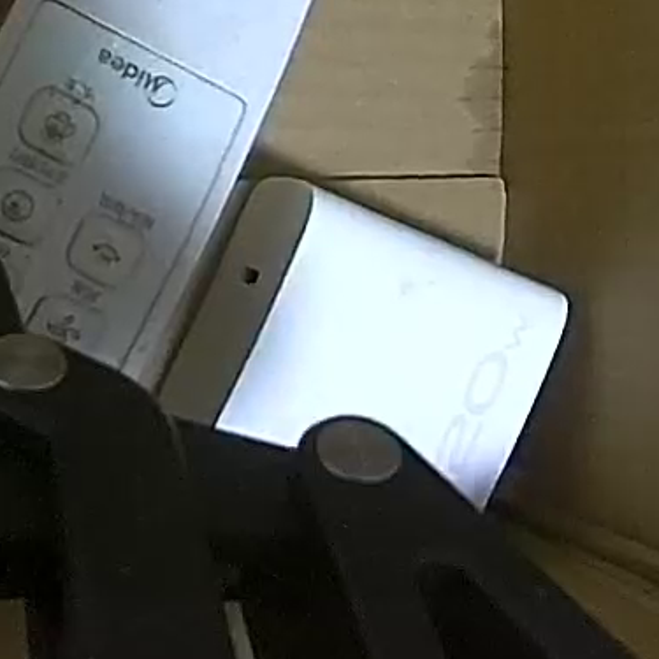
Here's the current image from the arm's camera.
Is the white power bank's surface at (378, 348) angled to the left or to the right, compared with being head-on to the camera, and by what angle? 29 degrees right
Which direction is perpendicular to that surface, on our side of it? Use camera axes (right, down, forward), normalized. x=0.44, y=0.15, z=-0.89
